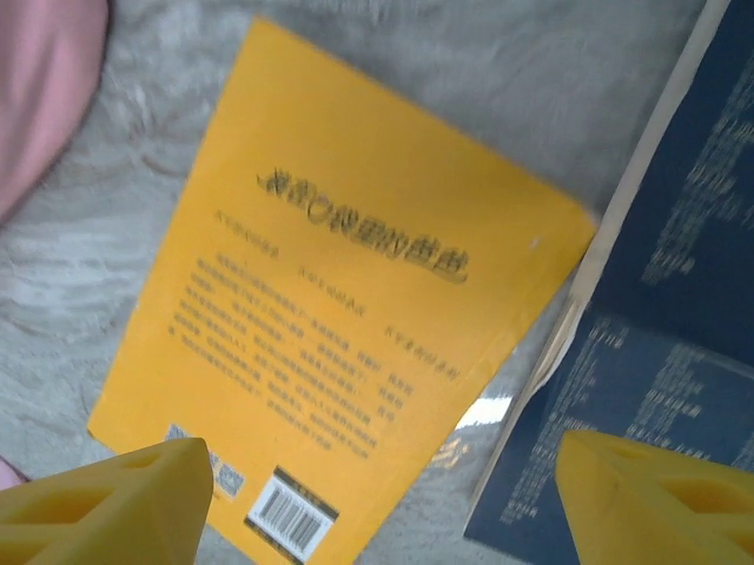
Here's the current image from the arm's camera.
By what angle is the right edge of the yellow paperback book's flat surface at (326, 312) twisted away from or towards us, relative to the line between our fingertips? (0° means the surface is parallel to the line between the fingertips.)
towards us by 16 degrees
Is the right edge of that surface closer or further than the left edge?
closer
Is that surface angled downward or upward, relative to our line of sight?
downward
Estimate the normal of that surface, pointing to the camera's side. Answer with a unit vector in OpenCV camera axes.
(-0.28, 0.19, -0.94)
